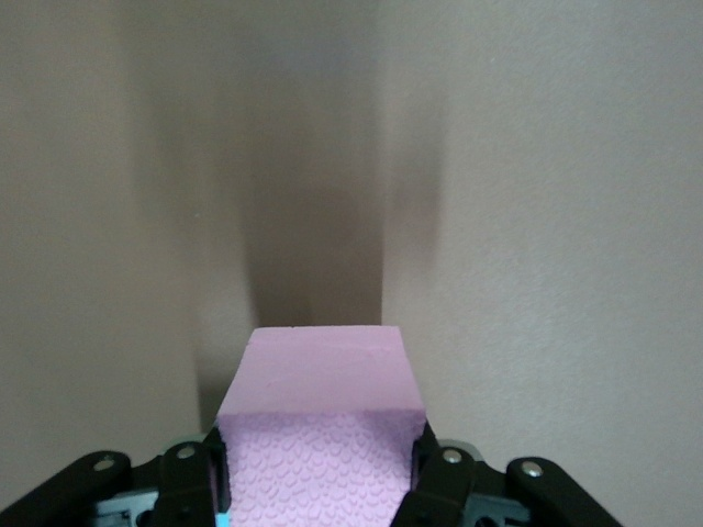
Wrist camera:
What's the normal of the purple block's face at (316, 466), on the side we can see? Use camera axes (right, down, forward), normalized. x=0.04, y=0.14, z=-0.99
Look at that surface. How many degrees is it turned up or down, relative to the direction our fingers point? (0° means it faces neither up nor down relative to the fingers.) 4° down
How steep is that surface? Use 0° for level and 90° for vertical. 13°
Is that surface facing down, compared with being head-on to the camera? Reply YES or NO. YES
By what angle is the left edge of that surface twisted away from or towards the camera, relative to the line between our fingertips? 3° towards
